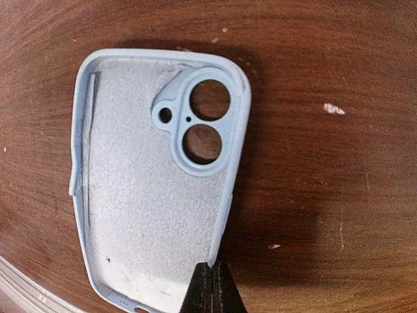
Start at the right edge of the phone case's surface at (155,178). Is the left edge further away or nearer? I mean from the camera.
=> further away
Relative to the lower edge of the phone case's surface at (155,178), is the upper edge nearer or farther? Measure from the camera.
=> nearer
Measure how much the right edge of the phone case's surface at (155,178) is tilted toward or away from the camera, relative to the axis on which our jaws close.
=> toward the camera by 10°
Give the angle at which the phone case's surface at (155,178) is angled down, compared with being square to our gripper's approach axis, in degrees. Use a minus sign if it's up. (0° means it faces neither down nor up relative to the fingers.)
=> -12
